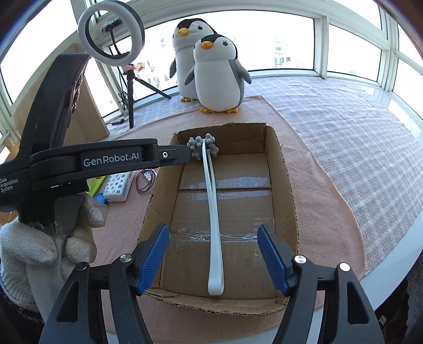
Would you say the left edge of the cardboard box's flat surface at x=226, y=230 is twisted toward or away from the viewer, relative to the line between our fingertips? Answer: away from the viewer
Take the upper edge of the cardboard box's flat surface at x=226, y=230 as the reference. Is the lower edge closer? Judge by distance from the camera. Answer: yes
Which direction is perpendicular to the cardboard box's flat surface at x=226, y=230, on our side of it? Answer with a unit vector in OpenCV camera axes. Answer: [-0.20, -0.63, -0.75]
